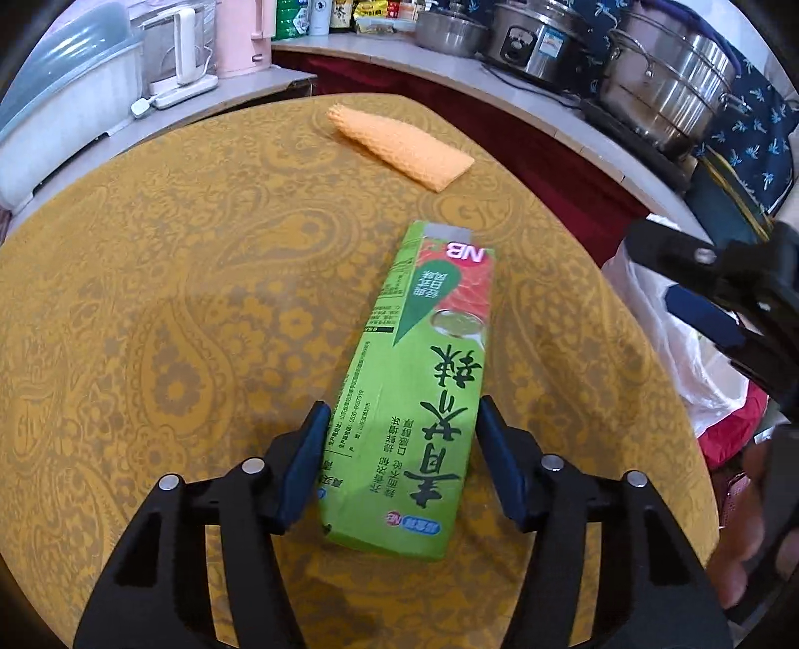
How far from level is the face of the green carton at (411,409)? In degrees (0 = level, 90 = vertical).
15°.
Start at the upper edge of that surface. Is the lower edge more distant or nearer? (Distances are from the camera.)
Nearer.
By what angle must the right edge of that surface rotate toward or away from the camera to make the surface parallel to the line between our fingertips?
Turn it 5° away from the camera.
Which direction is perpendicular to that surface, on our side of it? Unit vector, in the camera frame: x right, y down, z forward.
[-0.08, -0.59, -0.80]
